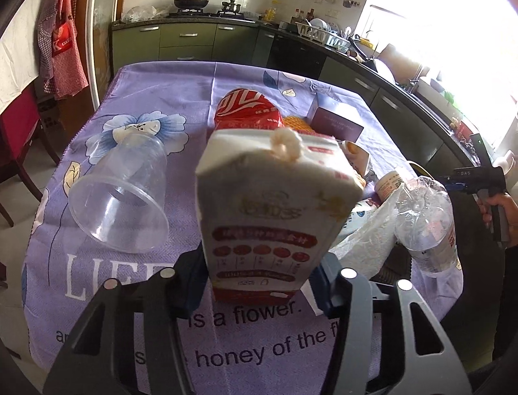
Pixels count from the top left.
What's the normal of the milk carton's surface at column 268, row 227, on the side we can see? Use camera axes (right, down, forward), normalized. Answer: [-0.01, 0.65, -0.76]
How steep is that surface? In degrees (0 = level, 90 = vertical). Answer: 78°
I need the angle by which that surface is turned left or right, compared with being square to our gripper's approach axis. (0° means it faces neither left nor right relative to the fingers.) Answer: left by 2°
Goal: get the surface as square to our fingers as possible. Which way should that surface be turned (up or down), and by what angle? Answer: turn it up by 22°
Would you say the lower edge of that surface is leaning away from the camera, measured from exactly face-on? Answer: yes
